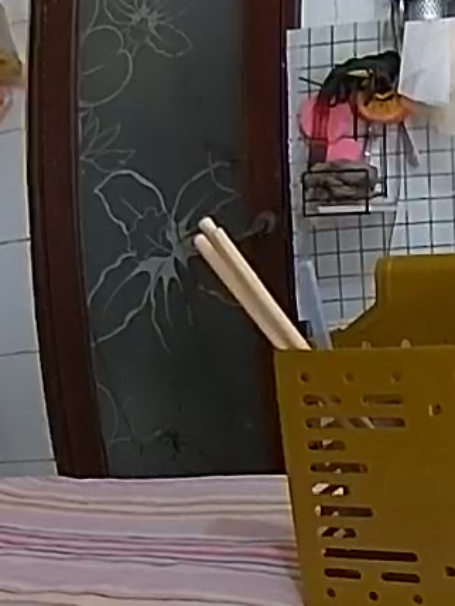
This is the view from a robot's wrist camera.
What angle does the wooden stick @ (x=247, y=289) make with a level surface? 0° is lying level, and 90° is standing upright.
57°

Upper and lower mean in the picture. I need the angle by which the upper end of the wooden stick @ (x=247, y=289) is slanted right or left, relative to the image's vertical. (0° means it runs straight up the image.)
38° left

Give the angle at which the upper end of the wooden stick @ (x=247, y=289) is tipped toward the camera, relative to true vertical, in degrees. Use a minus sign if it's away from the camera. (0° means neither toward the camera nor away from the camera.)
7

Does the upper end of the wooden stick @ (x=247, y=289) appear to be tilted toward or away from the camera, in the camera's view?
Toward the camera

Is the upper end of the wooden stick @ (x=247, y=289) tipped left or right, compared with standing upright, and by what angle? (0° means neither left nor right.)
33° left

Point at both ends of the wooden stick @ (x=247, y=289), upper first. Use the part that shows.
(x=197, y=223) and (x=298, y=354)

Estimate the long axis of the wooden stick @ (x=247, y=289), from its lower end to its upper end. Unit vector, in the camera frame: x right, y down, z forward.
x=-0.62, y=-0.77, z=-0.15

